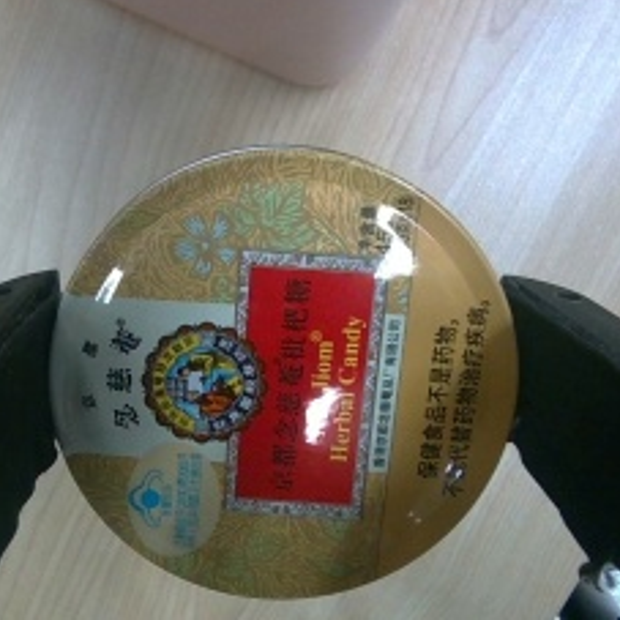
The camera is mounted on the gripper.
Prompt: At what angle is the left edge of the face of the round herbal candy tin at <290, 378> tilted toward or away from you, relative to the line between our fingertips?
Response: Away from me by 3 degrees.

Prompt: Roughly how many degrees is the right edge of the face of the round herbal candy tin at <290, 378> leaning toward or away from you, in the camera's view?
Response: Away from me by 4 degrees.

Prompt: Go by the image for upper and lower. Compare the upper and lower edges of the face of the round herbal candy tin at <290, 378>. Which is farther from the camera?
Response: The lower edge.

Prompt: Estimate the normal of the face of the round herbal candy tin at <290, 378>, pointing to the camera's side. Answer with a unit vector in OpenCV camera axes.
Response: x=0.09, y=0.19, z=-0.98

